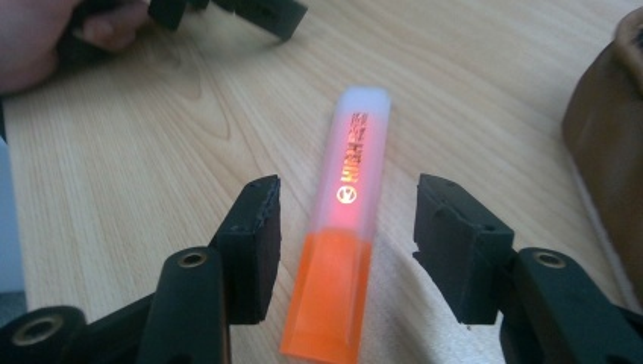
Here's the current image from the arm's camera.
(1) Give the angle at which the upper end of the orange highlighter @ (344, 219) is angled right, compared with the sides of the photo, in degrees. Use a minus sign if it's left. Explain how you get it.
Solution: Ends: upper (367, 86); lower (320, 362)
Result: 10
